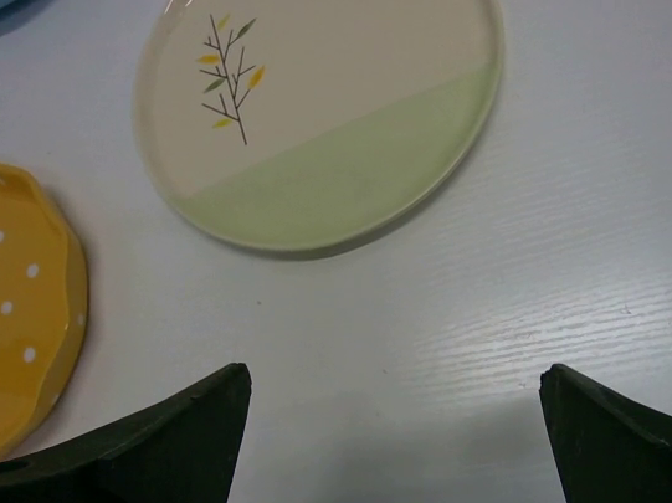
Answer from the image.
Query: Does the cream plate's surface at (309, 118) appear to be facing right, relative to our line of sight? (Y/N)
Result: N
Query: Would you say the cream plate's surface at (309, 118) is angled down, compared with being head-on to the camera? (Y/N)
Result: N
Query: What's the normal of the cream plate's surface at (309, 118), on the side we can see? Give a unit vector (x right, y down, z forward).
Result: (-0.33, -0.29, -0.90)
